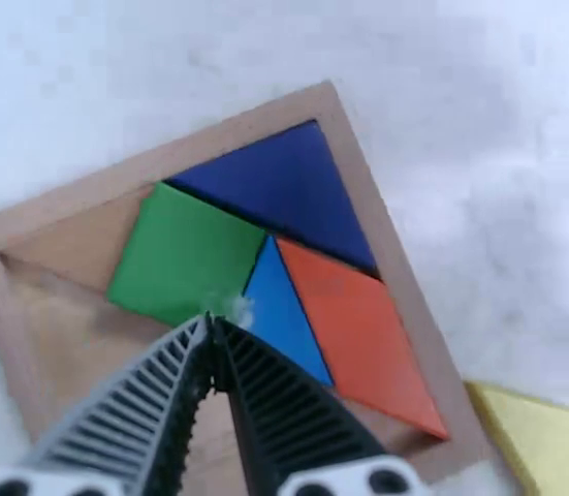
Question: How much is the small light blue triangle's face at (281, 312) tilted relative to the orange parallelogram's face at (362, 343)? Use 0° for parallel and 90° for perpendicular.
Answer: 1°

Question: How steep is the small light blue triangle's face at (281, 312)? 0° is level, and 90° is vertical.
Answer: 1°

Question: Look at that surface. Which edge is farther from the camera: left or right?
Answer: The right edge

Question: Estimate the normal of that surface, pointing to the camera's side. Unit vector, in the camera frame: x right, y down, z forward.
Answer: [0.16, -0.08, -0.98]

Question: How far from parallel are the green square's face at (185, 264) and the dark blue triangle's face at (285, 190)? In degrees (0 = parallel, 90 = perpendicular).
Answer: 3°

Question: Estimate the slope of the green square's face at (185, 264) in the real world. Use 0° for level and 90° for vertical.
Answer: 3°

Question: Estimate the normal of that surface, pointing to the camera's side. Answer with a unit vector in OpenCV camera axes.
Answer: [0.12, -0.06, -0.99]

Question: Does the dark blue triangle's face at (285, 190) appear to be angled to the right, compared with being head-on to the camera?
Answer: Yes

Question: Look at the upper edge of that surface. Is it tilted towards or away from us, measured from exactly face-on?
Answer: Away from us

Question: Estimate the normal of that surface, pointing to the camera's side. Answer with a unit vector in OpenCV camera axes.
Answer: [0.16, -0.09, -0.98]

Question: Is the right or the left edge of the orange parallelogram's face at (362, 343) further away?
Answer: The right edge

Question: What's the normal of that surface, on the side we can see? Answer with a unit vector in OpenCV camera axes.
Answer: [0.18, -0.08, -0.98]

